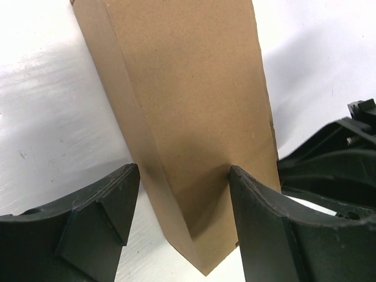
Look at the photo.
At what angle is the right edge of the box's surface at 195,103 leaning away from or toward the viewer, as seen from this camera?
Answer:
away from the viewer by 35 degrees
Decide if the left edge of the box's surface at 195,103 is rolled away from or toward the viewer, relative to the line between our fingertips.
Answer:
toward the viewer
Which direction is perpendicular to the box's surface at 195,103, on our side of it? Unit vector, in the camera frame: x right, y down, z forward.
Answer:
(0.55, 0.14, -0.83)
